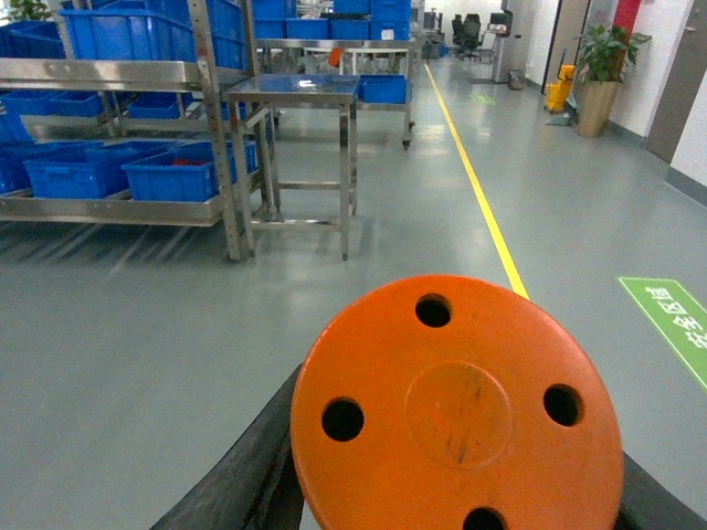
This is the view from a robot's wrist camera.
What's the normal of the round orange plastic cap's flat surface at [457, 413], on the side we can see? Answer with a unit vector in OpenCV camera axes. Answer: (-0.05, -0.23, -0.97)
